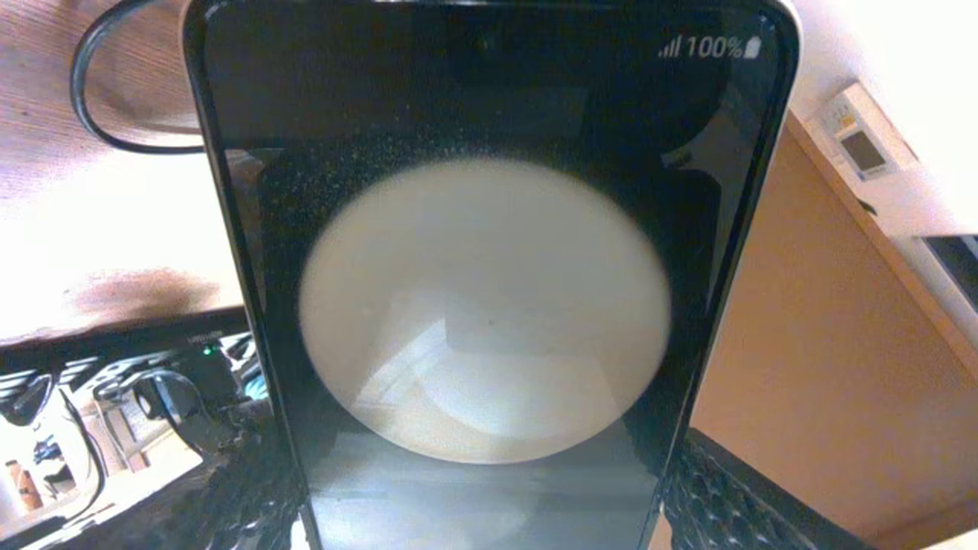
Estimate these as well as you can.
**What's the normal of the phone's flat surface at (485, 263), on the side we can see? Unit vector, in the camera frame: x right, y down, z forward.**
(-0.01, 0.43, -0.90)

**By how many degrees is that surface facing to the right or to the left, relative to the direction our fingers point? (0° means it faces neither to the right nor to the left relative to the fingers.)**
0 degrees

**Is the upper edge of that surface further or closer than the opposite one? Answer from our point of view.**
closer

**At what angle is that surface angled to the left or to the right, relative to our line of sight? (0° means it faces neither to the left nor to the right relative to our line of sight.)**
1 degree left

